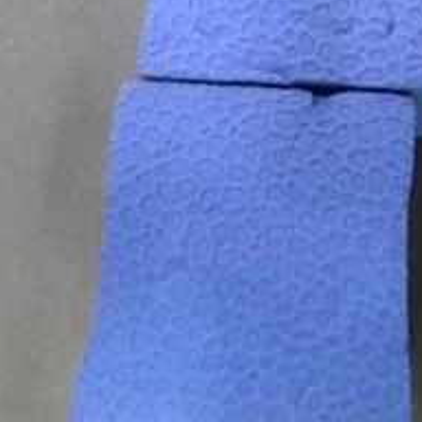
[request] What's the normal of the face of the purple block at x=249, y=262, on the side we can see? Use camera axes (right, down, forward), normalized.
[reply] x=-0.13, y=-0.14, z=-0.98
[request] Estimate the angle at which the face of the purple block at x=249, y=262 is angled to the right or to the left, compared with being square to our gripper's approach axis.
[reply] left by 2 degrees
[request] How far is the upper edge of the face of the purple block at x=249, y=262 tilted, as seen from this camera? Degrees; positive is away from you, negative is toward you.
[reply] 5
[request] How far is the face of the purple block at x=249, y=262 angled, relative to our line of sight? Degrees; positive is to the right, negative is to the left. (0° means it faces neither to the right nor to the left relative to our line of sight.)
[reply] -5
